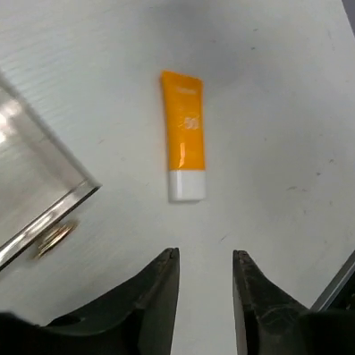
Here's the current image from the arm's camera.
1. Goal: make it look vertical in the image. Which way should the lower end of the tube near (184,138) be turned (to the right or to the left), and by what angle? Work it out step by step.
Ends: lower (187,201); upper (181,70)
Result: turn it 3 degrees to the left
